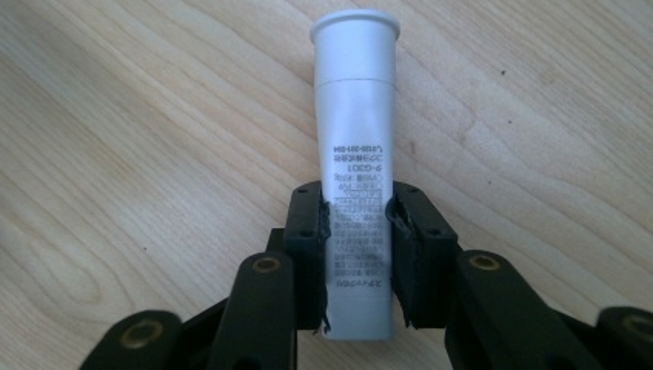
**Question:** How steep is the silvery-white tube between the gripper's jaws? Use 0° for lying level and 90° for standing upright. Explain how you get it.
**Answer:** Ends: upper (353,9); lower (363,339)
Axis, lower to upper (right, down, forward): [-0.04, -0.99, -0.13]
Up: [0.01, -0.05, -1.00]
Result: 10°

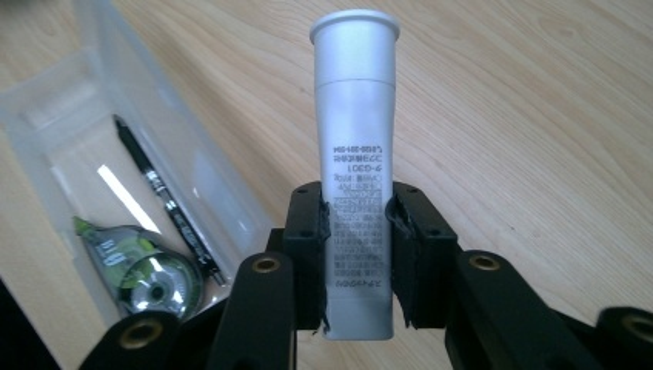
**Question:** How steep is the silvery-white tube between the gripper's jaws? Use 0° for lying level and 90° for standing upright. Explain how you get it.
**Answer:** Ends: upper (355,10); lower (358,339)
Axis, lower to upper (right, down, forward): [-0.01, -1.00, 0.01]
Up: [-0.01, -0.29, -0.96]
Result: 16°

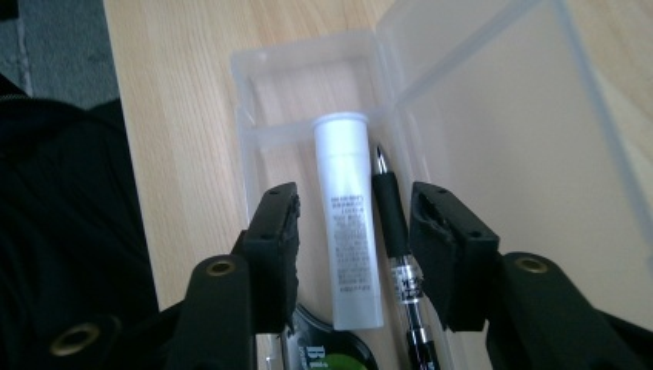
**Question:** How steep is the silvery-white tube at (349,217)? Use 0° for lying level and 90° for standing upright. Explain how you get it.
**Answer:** Ends: upper (341,113); lower (357,328)
Axis, lower to upper (right, down, forward): [-0.06, -0.99, 0.15]
Up: [-0.05, -0.22, -0.97]
Result: 4°

